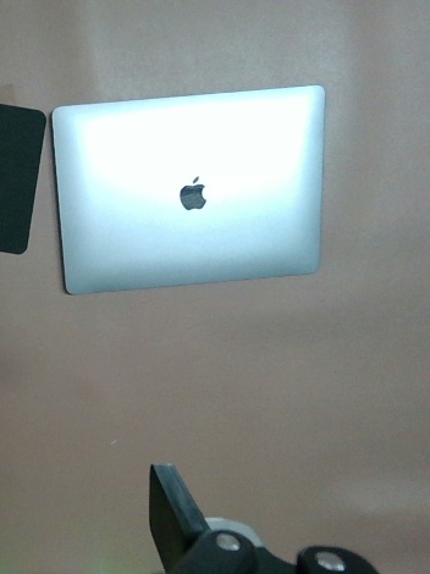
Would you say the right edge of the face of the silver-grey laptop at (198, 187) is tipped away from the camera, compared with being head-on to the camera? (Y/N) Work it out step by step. Normal (right, down, forward): (0.36, 0.19, -0.92)
Result: Y
